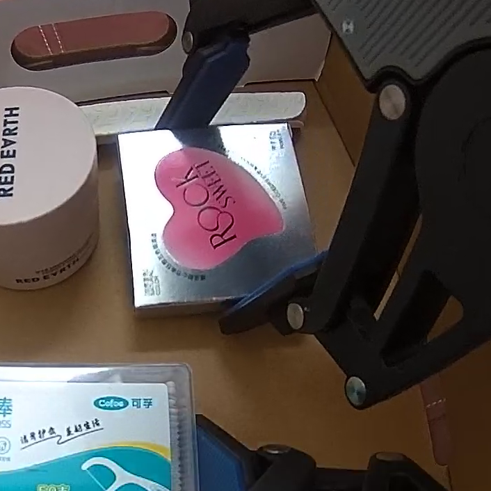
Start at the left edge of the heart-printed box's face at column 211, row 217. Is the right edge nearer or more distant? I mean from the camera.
More distant
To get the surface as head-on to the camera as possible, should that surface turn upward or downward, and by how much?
Turn it downward by 23 degrees
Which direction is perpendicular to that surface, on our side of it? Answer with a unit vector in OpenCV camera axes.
x=0.20, y=-0.34, z=-0.92
